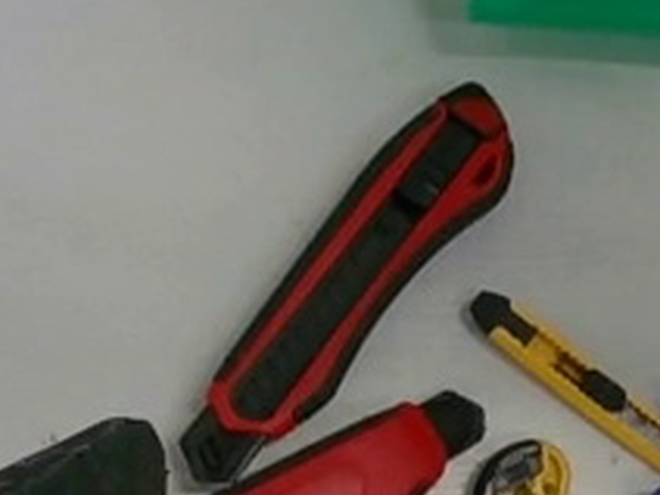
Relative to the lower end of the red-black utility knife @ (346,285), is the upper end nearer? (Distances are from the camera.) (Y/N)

N

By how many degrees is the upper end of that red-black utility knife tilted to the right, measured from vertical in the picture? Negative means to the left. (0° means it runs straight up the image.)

38

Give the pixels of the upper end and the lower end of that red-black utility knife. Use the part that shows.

(494,99) and (194,478)

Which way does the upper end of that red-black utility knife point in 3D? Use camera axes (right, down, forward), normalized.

(0.58, -0.72, 0.37)

